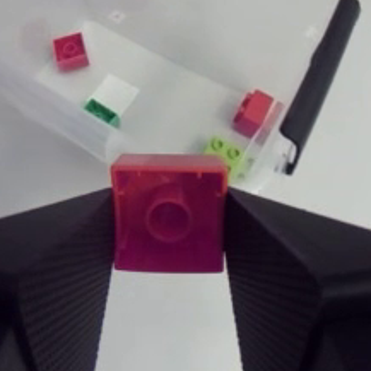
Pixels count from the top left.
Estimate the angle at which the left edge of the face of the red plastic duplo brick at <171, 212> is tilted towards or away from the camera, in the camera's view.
2° away
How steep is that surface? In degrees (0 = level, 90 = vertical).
36°
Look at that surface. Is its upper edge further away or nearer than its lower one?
Nearer
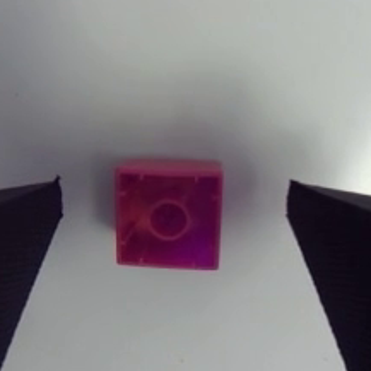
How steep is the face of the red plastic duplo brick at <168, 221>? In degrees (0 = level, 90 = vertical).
2°
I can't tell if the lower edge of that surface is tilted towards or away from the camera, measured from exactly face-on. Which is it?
Away
